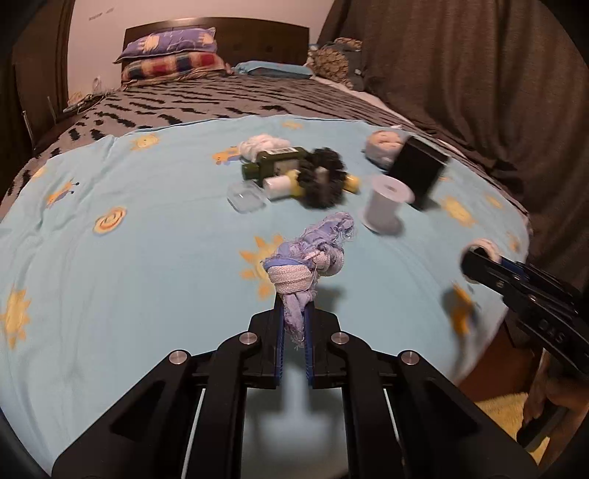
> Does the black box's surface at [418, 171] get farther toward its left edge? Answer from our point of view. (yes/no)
yes
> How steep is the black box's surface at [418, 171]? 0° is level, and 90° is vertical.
70 deg
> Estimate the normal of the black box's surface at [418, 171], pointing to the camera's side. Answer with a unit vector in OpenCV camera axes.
x=-0.71, y=0.08, z=-0.70
